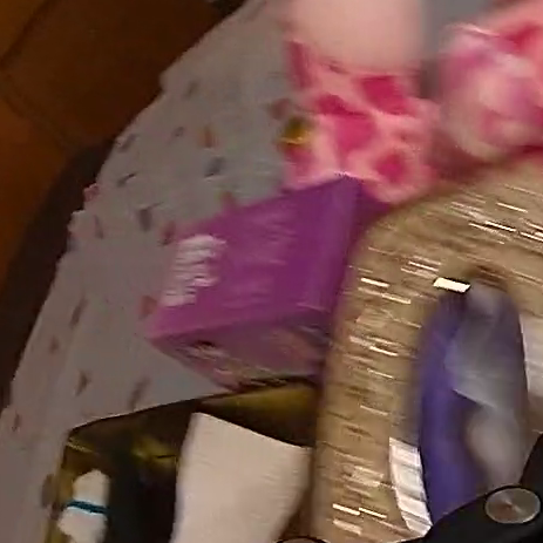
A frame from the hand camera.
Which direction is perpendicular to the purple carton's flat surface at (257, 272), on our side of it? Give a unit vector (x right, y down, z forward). (-0.70, -0.46, -0.55)
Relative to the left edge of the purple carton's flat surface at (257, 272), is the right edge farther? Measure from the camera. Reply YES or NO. NO
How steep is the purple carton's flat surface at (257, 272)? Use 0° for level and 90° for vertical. 2°
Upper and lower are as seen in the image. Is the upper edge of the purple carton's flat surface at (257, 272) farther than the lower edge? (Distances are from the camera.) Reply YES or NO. YES
